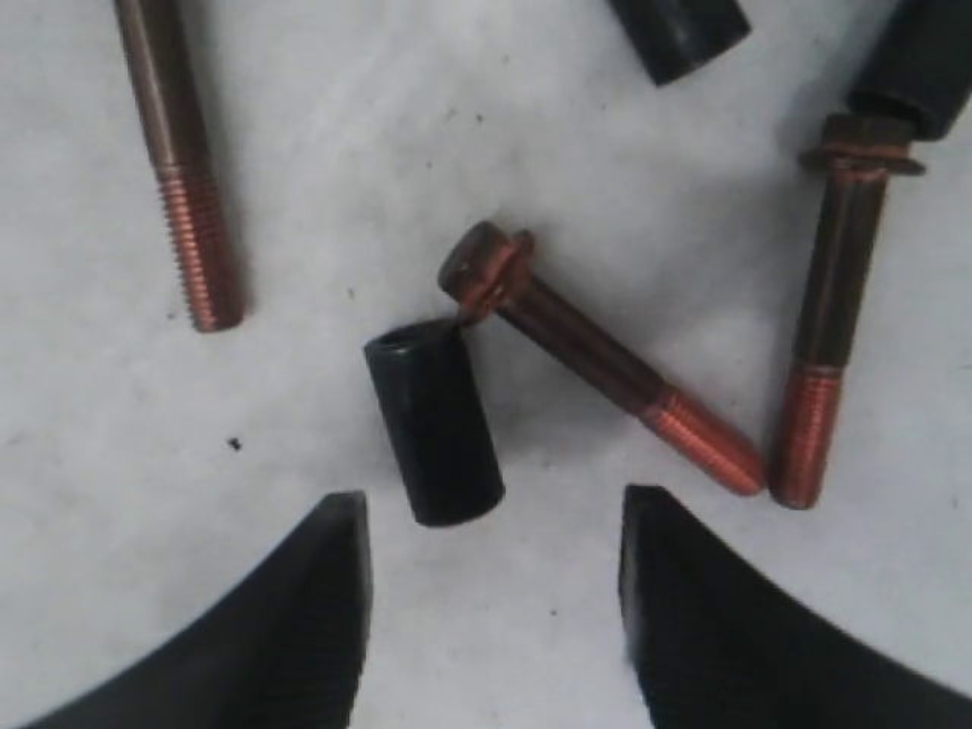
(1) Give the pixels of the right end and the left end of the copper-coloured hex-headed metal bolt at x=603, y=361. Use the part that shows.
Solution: x=762, y=488 and x=457, y=245
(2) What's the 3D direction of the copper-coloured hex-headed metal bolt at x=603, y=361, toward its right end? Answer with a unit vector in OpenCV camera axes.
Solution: [0.77, 0.58, 0.27]
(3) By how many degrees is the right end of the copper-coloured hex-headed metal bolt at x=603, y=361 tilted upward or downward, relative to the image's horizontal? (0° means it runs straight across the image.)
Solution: Down by 39°.
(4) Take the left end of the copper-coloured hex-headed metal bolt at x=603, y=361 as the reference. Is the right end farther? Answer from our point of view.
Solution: Yes.
